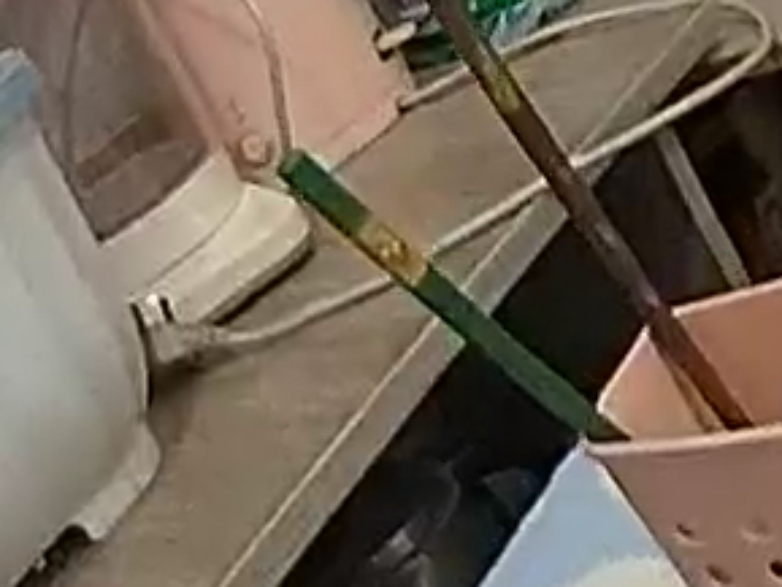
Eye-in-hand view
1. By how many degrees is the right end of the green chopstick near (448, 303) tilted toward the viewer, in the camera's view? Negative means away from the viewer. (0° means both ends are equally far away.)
-26
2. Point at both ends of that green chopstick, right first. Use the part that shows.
(619, 444) and (283, 156)
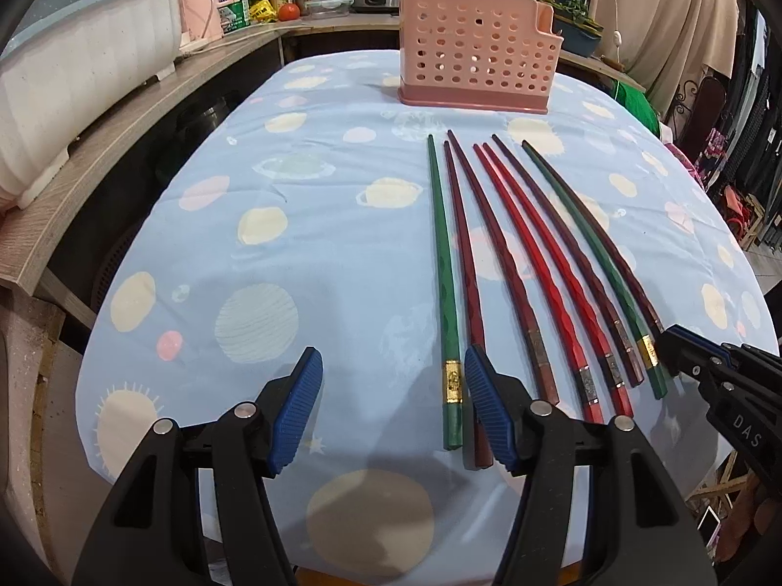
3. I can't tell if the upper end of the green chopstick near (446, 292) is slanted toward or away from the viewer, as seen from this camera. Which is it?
Away from the viewer
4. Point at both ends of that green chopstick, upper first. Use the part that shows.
(429, 135) and (453, 449)
